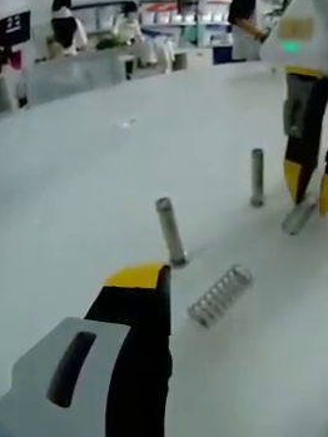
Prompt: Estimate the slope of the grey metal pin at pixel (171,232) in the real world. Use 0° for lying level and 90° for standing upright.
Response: 89°

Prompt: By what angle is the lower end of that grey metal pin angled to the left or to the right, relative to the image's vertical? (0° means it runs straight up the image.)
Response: 16° right

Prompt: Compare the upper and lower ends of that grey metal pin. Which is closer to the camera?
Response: upper

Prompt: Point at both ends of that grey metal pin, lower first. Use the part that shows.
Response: (181,266) and (162,198)

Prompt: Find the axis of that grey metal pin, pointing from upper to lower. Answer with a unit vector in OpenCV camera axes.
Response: (0.20, 0.77, 0.61)

